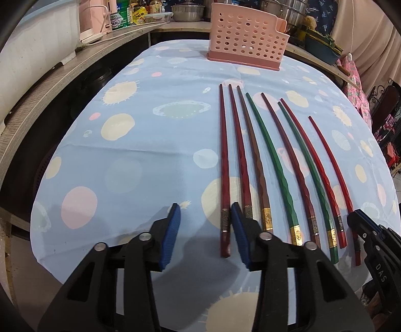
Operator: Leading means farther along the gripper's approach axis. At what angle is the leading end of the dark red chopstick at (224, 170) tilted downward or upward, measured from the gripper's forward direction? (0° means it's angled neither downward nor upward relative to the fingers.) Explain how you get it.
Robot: Ends: upper (220, 84); lower (224, 257)
Axis, lower to upper (right, down, forward): (0.06, -0.85, 0.52)
Fingers: (0.02, -0.27, 0.96)
Result: 43 degrees up
